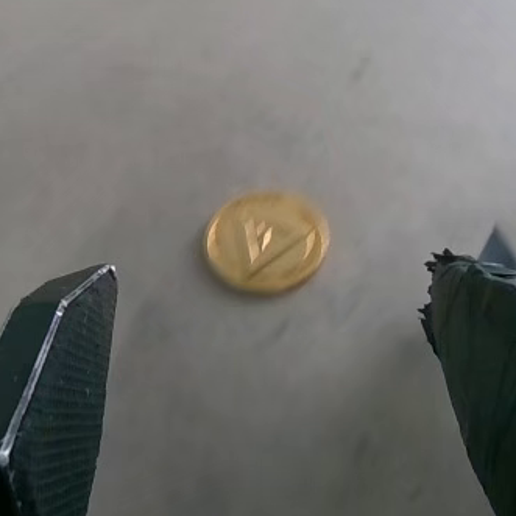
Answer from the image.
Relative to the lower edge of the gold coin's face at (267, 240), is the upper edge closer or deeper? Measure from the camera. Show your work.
Normal (right, down, forward): [-0.01, -0.49, -0.87]
Result: Deeper
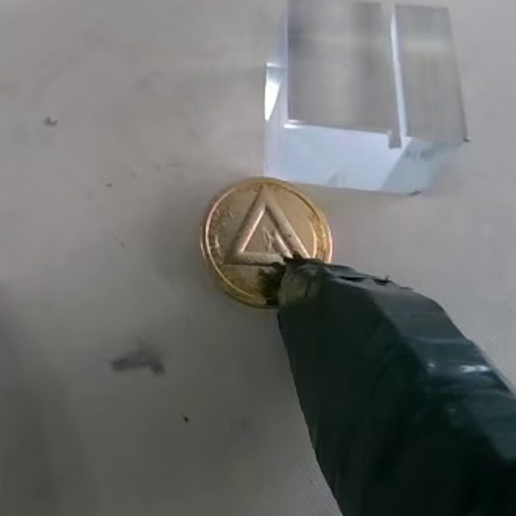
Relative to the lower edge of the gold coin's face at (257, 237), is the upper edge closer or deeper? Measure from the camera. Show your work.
Normal (right, down, forward): [0.22, -0.39, -0.89]
Result: Deeper
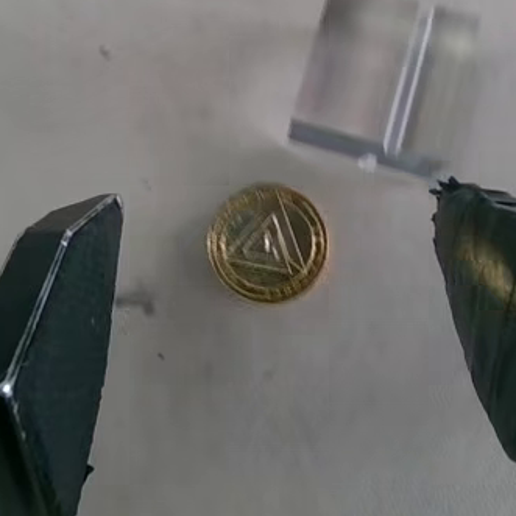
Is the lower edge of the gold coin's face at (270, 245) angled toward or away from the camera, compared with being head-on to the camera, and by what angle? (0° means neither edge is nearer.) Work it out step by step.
Normal (right, down, forward): [0.00, -0.09, -1.00]
Result: 6° toward the camera
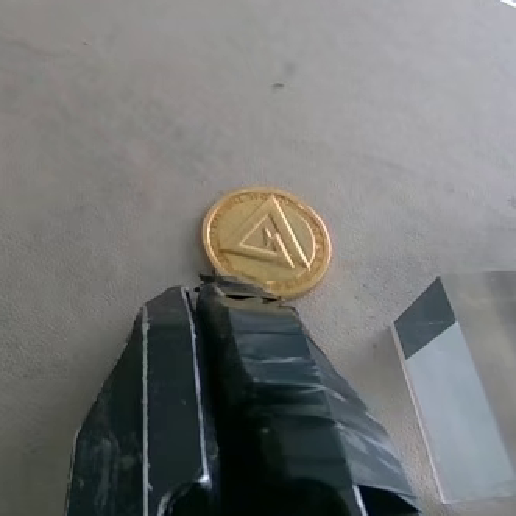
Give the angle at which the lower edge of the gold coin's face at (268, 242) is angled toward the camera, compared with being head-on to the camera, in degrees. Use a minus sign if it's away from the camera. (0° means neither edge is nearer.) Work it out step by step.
Normal (right, down, forward): [0.21, -0.54, -0.82]
Result: 35
